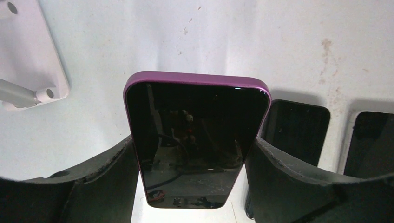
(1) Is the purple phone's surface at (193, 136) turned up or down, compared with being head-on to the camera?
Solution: down
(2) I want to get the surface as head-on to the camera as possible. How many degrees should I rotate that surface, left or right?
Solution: turn it left by 1°
